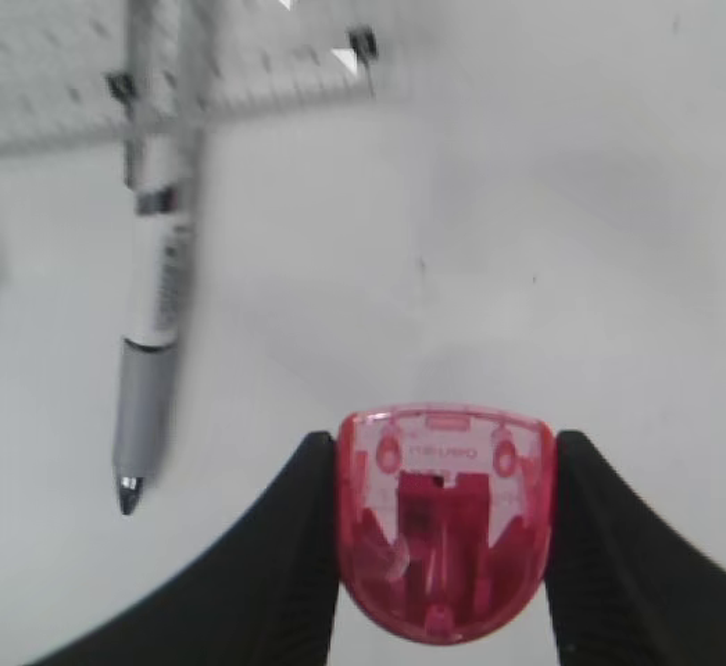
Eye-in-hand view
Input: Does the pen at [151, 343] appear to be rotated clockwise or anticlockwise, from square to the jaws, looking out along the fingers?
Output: Clockwise.
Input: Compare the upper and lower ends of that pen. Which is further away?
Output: The lower end.
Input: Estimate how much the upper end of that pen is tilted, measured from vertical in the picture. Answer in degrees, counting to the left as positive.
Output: -6
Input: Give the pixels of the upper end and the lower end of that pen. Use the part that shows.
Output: [168, 180] and [133, 513]
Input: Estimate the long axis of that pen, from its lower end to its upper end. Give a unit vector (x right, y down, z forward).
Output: [0.21, -0.86, -0.46]
